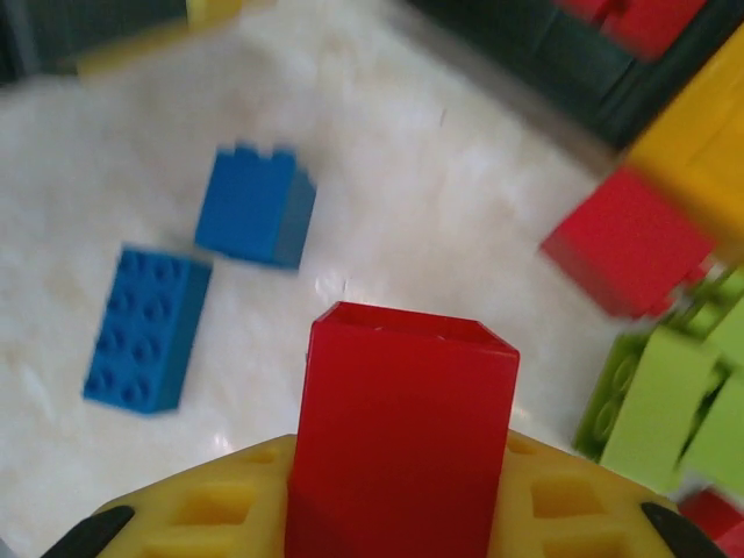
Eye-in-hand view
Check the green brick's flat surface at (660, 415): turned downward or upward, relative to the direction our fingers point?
up
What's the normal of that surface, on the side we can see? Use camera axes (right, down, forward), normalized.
x=-0.18, y=-0.16, z=-0.97
